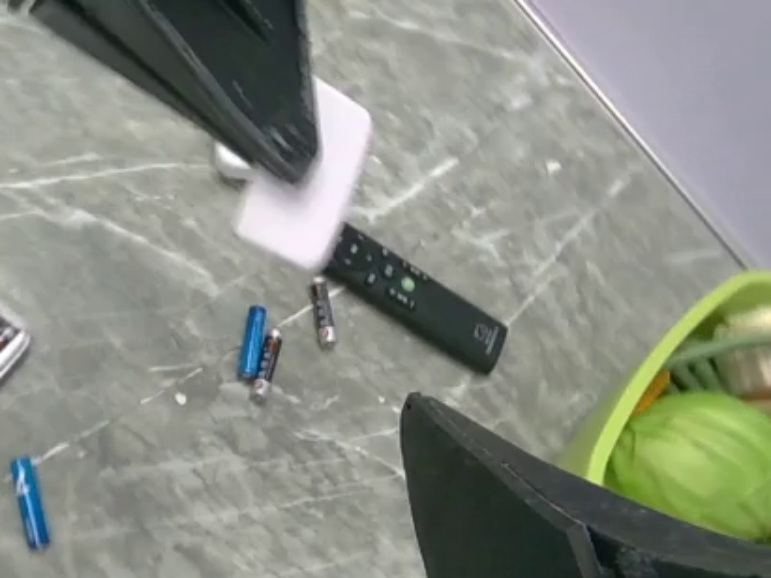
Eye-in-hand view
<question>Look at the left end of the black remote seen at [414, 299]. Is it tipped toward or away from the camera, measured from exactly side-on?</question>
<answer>toward</answer>
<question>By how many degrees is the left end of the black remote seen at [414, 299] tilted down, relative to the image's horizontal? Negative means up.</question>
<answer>-33</answer>
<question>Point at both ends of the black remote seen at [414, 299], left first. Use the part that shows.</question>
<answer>[330, 245] and [502, 356]</answer>
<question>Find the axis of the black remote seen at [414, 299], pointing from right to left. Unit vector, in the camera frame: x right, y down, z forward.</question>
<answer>(-0.82, -0.54, -0.18)</answer>
